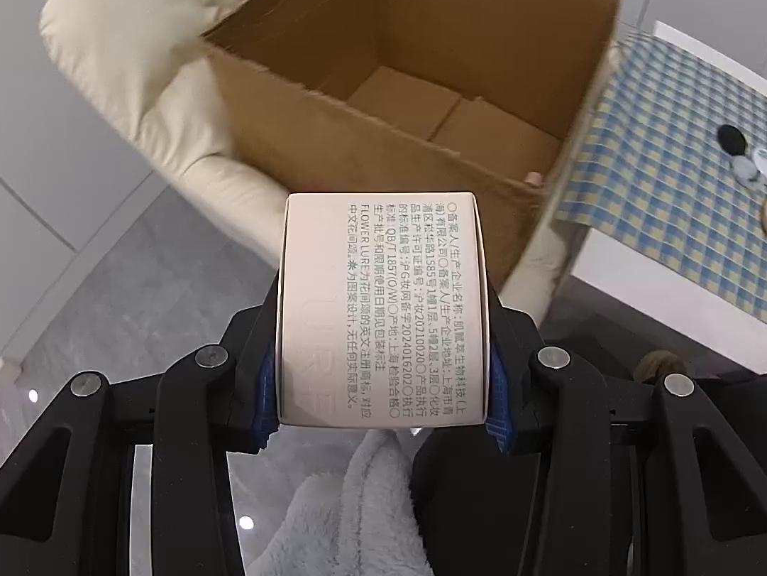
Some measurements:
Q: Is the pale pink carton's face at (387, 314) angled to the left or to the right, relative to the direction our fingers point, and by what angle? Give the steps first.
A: Normal (right, down, forward): (-0.04, -0.15, -0.99)
Fingers: (-0.02, -0.52, 0.85)
Result: To the left by 5°.
